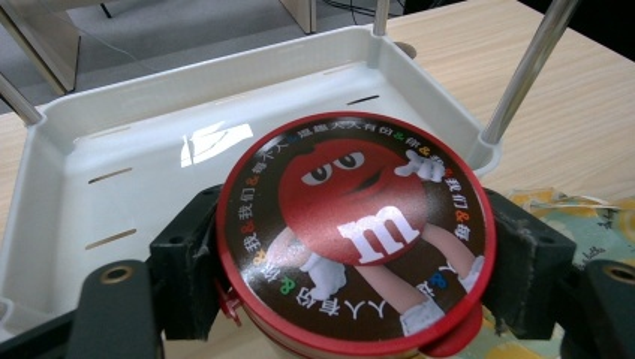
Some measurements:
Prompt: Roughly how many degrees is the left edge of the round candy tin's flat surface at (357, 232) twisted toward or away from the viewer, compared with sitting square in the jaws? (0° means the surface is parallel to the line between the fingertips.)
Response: 0°

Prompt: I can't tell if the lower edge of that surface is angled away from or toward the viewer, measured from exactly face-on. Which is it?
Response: Toward the viewer

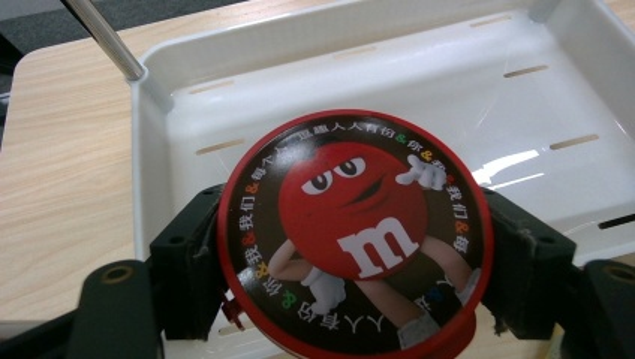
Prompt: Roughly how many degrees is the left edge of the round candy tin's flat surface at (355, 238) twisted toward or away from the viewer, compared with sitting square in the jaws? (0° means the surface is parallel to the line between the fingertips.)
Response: 0°

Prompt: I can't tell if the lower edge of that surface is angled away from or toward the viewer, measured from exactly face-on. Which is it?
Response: Toward the viewer

